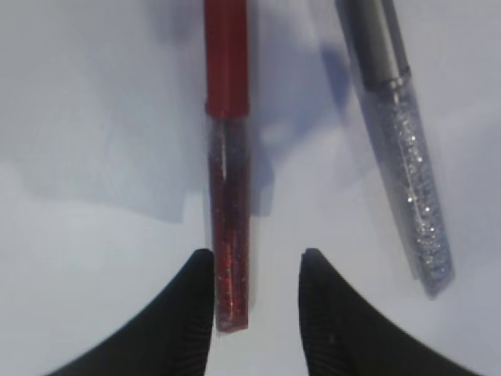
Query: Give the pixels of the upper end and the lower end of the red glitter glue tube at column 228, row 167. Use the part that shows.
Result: column 226, row 0 and column 230, row 331
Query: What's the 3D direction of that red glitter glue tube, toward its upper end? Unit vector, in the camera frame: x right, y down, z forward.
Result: [0.02, -0.87, -0.50]
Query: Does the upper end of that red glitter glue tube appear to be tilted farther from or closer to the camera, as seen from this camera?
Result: Closer.
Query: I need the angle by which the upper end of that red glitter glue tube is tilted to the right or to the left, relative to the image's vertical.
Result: 1 deg left.
